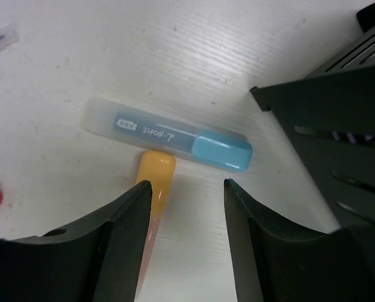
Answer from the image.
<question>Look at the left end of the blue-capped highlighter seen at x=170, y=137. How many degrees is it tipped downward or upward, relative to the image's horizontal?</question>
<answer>upward by 16 deg</answer>
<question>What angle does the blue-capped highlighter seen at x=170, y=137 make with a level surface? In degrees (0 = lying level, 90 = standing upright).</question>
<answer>4 deg</answer>
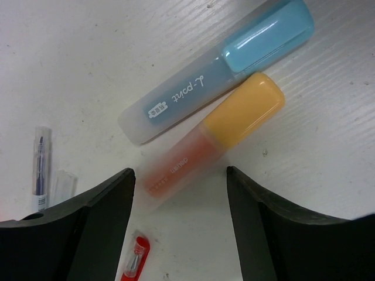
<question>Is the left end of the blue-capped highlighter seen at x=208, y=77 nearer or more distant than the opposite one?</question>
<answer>more distant</answer>
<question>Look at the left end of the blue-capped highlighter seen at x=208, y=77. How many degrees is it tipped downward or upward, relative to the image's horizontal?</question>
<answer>downward by 35 deg</answer>
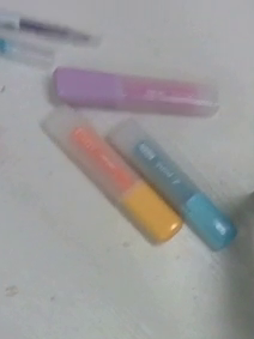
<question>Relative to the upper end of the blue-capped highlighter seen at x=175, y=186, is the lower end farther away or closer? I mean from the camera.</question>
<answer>closer</answer>
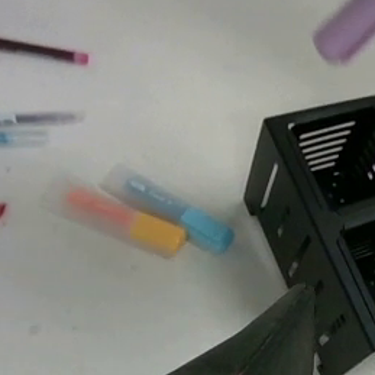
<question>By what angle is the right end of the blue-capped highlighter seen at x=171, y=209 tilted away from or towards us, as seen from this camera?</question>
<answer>towards us by 20 deg</answer>
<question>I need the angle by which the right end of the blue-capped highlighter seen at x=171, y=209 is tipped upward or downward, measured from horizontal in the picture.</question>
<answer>downward by 31 deg</answer>
